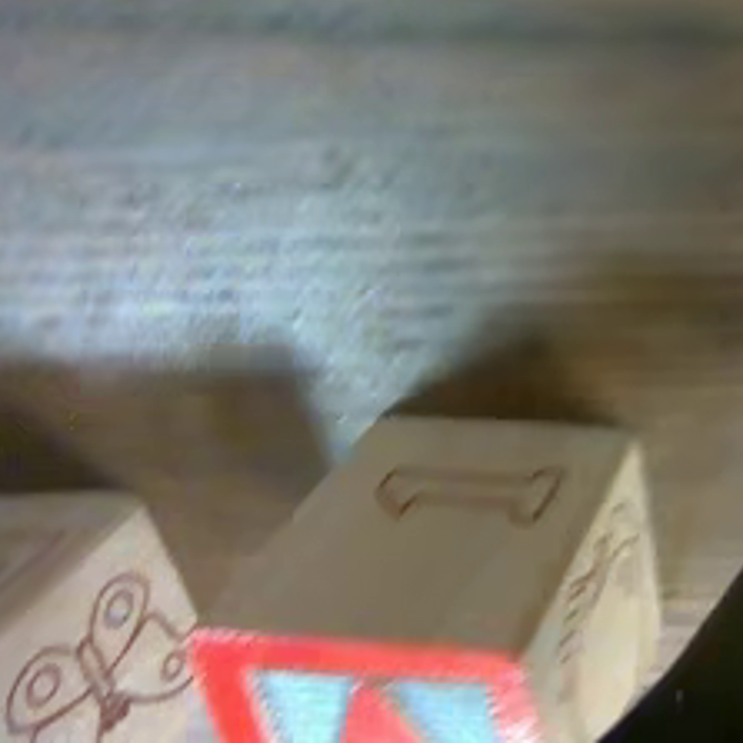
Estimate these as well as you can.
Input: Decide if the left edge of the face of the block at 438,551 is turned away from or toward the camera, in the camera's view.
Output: away
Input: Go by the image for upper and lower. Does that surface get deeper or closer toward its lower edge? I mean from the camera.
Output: closer
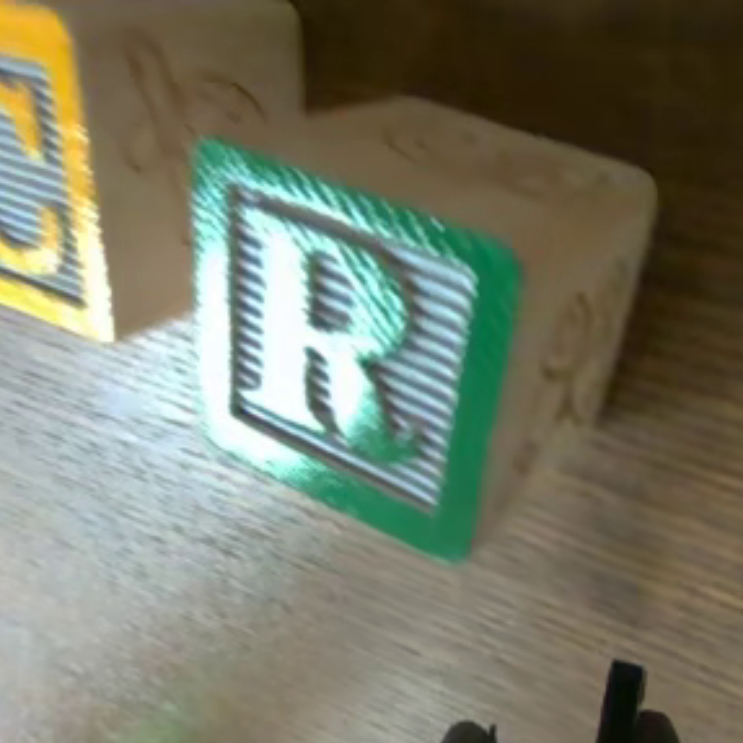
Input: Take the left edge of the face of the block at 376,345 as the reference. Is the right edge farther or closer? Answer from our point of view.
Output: closer
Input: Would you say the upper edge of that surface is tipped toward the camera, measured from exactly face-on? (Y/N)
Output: Y
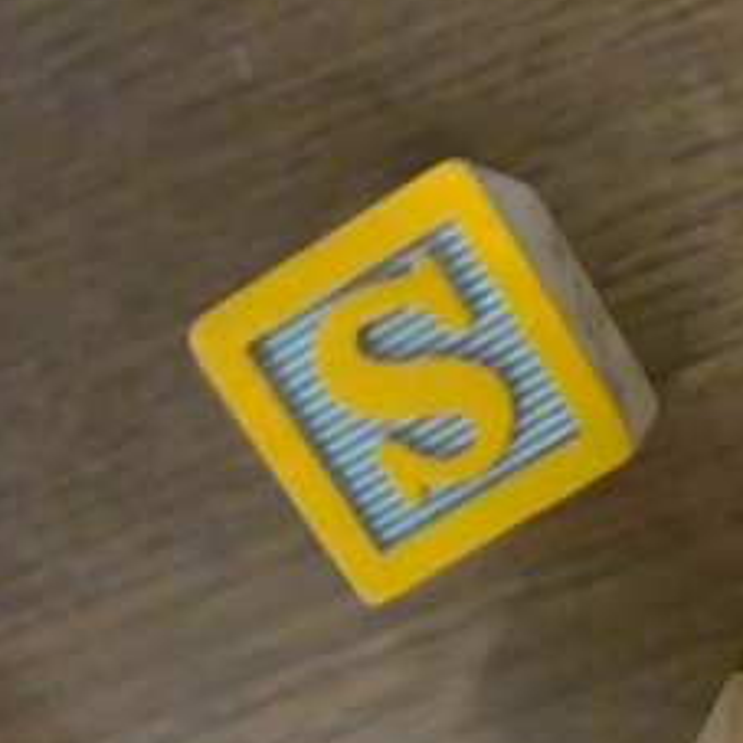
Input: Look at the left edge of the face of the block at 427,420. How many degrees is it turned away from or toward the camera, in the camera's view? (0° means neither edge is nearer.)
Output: away by 16 deg
